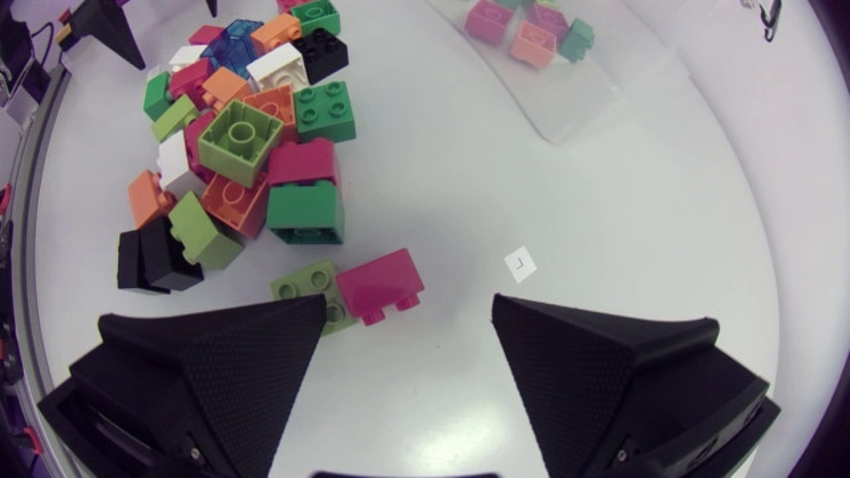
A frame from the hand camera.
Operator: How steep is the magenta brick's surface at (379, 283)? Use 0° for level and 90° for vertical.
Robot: 3°.
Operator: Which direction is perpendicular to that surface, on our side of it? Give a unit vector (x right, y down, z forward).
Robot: x=0.17, y=-0.21, z=-0.96
